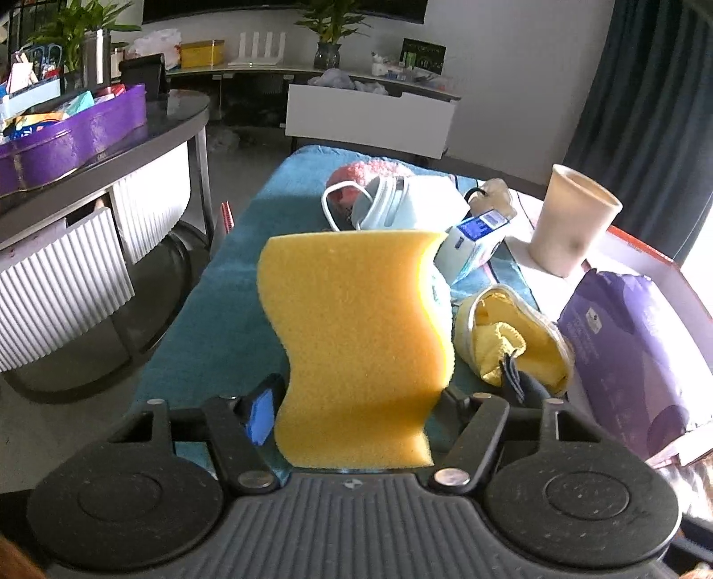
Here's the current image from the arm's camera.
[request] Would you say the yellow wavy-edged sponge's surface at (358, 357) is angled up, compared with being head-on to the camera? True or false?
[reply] False.
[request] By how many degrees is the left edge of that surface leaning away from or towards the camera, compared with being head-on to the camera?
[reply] Away by 2 degrees.
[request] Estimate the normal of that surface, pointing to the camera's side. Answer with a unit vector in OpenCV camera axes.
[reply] [-0.04, 0.19, -0.98]
